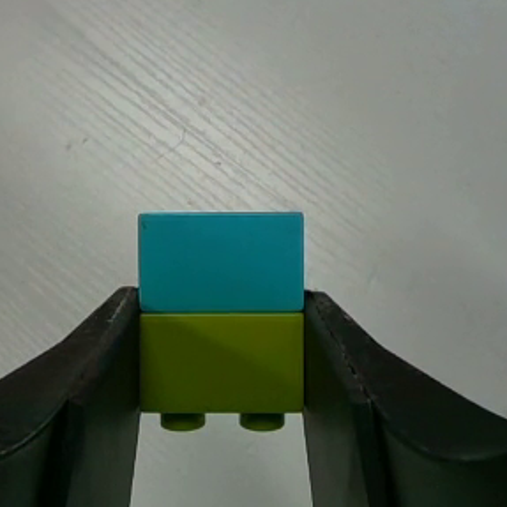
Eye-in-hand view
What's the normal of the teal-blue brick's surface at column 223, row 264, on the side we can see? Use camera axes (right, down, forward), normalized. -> x=0.03, y=-0.01, z=-1.00
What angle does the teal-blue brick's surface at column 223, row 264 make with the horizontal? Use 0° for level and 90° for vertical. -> 13°
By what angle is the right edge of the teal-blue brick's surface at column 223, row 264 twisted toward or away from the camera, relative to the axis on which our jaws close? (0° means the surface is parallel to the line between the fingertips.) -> 0°
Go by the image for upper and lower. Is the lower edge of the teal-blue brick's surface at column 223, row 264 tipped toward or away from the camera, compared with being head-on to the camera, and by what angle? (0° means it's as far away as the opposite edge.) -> 0°
